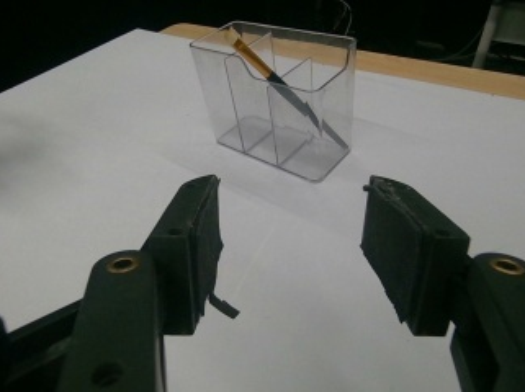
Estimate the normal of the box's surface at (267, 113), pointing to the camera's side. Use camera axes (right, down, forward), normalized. [-0.63, 0.60, -0.49]
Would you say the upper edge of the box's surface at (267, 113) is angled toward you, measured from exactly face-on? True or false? true
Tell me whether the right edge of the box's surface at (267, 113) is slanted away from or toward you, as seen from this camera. toward
